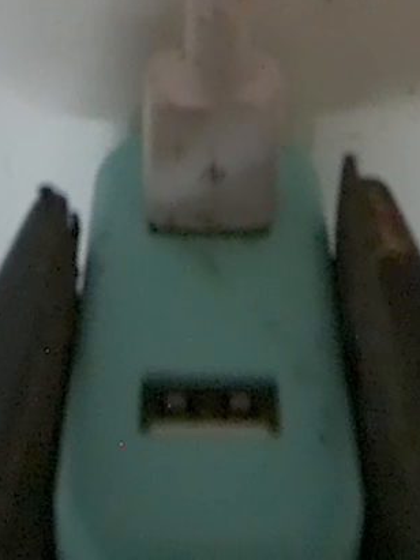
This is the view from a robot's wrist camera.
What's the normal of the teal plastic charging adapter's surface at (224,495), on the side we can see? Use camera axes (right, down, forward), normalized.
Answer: [0.06, -0.60, -0.80]
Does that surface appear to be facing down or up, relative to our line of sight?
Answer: up
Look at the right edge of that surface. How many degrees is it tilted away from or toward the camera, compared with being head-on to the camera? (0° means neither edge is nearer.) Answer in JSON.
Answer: {"direction": "away", "degrees": 4}
